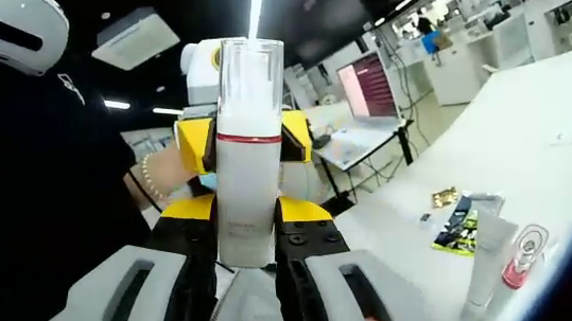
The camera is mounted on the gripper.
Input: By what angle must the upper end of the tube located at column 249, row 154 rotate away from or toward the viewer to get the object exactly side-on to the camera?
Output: turn it 20° away from the viewer
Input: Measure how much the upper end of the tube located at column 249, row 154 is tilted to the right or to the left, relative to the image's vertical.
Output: 1° right
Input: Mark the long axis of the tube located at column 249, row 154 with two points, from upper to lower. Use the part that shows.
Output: column 251, row 39 and column 246, row 267
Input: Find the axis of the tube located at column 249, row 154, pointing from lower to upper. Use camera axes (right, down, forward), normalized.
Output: [0.04, -0.96, -0.29]
